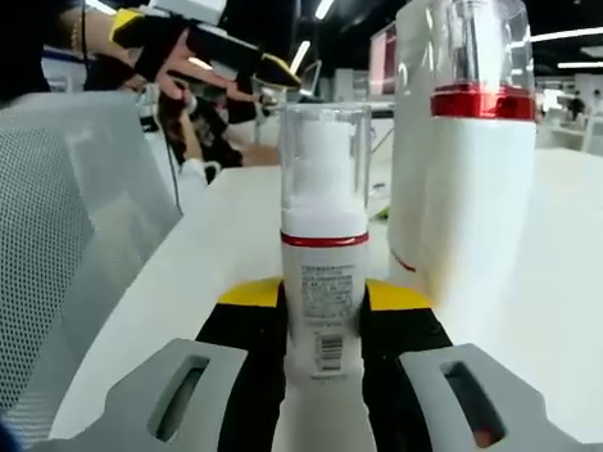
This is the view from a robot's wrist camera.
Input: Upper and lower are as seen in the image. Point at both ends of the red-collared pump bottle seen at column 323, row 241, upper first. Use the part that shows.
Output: column 321, row 104 and column 325, row 376
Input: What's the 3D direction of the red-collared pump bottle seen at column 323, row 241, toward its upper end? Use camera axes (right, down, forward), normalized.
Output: [-0.03, -0.95, -0.30]
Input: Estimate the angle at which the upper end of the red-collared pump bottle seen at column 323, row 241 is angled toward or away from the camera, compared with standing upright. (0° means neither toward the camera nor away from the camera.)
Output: 7° away
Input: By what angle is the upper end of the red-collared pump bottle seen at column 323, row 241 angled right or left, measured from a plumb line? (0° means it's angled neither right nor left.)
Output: 1° right
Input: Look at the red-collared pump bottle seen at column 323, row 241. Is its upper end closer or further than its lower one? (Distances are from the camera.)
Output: Closer
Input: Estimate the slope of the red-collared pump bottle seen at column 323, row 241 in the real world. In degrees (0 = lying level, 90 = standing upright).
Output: 83°
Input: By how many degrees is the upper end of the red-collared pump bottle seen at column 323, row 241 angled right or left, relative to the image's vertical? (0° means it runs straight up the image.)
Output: 1° left
